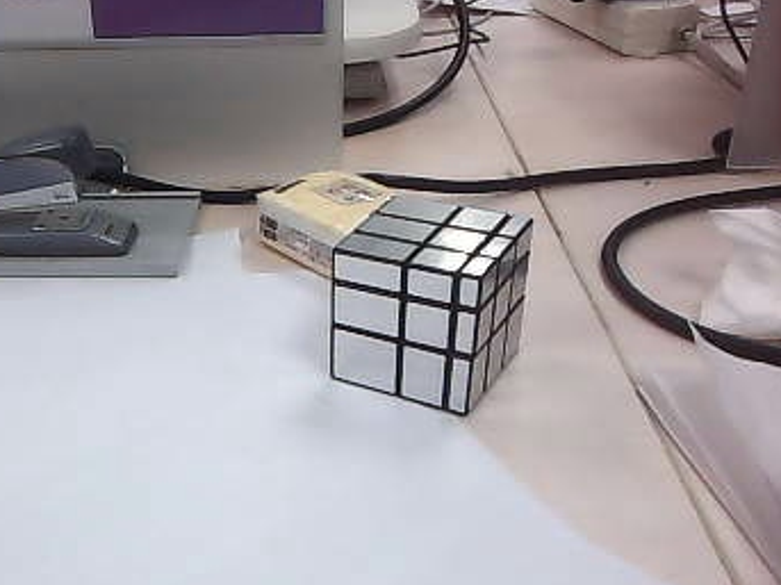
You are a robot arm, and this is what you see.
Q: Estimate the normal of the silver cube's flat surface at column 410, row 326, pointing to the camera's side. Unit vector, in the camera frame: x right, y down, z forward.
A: x=-0.42, y=0.42, z=-0.81
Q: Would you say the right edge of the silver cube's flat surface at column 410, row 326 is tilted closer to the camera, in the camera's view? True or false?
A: True
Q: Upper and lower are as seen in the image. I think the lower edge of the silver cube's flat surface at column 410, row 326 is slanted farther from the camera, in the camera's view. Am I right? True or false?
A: True
